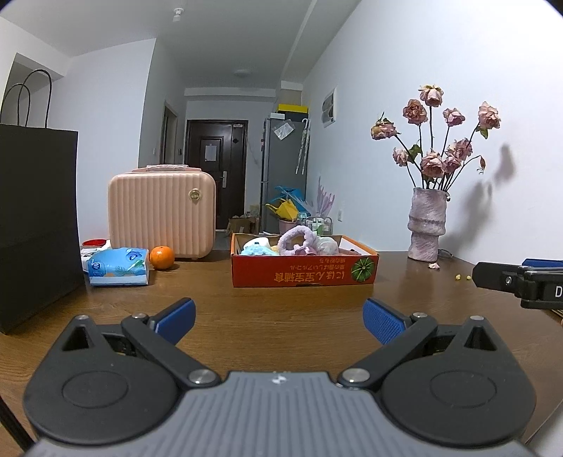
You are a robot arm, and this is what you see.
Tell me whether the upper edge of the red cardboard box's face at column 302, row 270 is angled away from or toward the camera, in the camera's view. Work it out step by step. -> Normal (right, down, forward): (0.16, 0.23, -0.96)
Result: Toward the camera.
